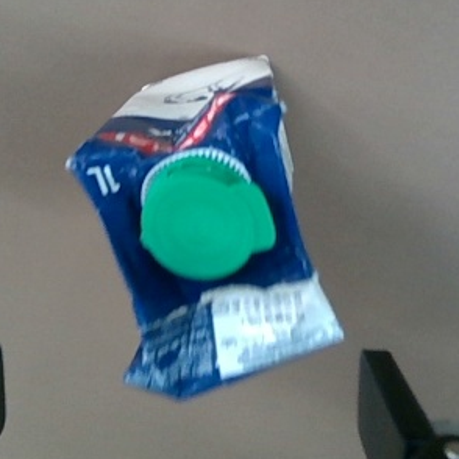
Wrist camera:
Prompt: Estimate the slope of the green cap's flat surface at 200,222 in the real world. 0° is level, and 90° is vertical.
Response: 1 deg

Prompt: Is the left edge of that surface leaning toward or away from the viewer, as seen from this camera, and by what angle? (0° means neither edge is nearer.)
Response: Away from the viewer by 6 deg

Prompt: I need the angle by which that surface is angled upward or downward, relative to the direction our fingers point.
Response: Downward by 5 deg

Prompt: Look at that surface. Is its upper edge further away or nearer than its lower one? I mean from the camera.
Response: Nearer

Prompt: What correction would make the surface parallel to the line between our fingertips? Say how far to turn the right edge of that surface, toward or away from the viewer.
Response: Turn it away from the viewer by 4 deg

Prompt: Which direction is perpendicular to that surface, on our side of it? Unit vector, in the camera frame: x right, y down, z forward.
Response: (-0.05, 0.34, -0.94)

